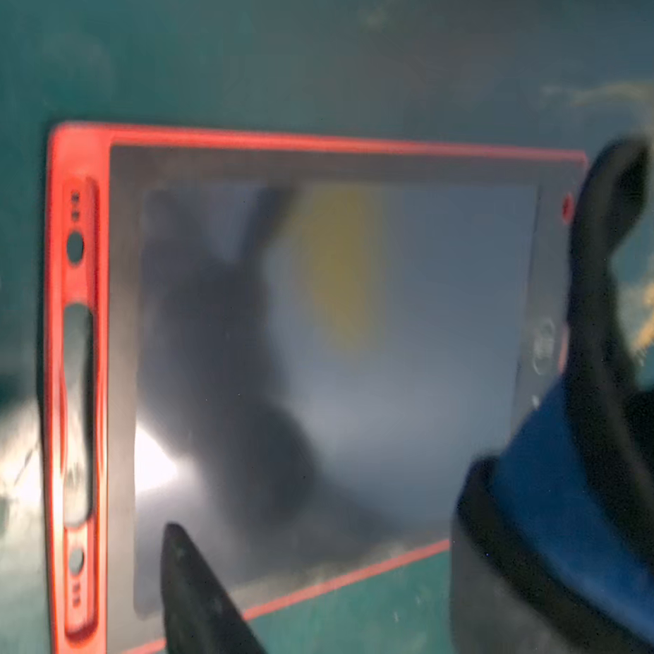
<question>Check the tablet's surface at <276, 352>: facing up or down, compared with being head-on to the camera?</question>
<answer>down</answer>
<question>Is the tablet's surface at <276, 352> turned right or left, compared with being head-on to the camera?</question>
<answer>right</answer>
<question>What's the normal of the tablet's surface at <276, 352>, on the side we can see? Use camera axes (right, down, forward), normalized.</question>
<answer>[0.74, 0.23, -0.63]</answer>
